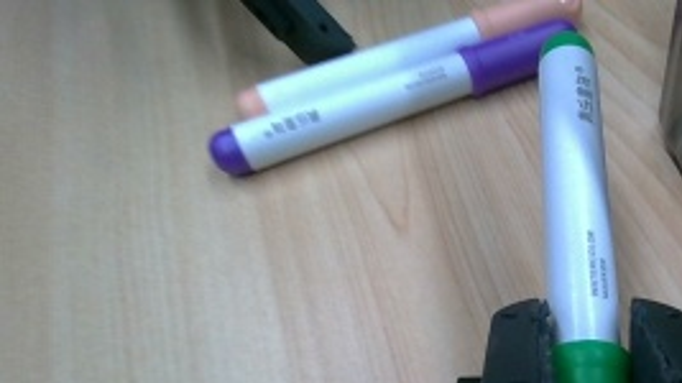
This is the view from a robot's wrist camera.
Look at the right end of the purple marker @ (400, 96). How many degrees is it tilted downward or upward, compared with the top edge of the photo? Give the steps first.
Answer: Ends: right (575, 35); left (214, 161)
Result: 19° up
